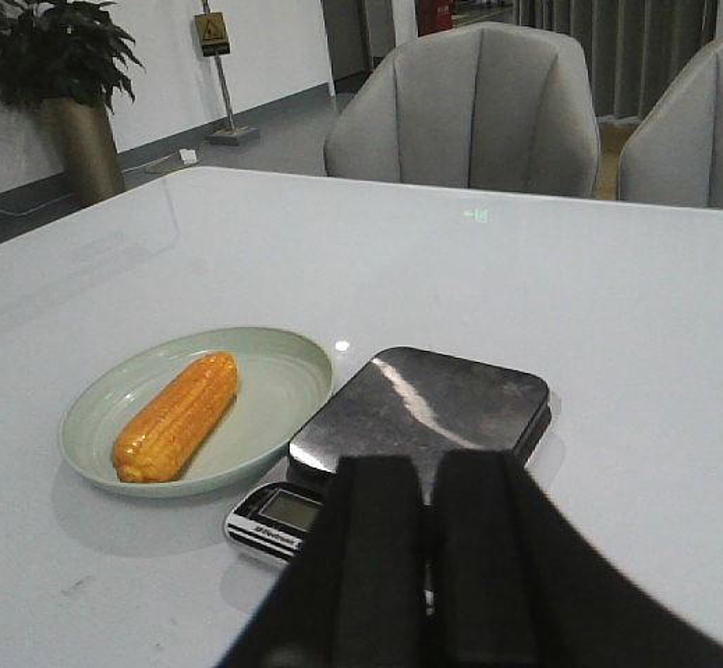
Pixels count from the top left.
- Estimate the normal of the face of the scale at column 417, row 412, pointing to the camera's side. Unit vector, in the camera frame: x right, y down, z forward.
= (-0.13, -0.86, -0.50)
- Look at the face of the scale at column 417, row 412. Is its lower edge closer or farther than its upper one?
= closer
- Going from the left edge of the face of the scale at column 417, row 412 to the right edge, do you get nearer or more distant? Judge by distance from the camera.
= nearer
